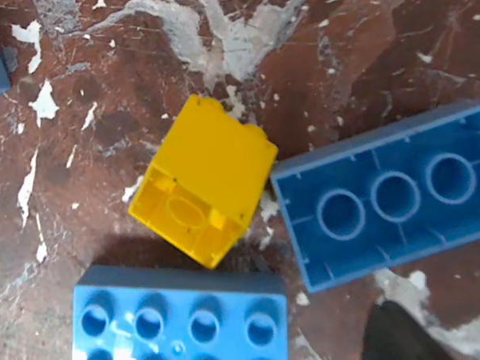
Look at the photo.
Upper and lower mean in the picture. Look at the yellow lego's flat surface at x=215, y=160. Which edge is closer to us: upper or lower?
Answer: lower
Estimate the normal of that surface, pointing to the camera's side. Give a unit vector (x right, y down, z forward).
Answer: [0.36, -0.43, -0.83]
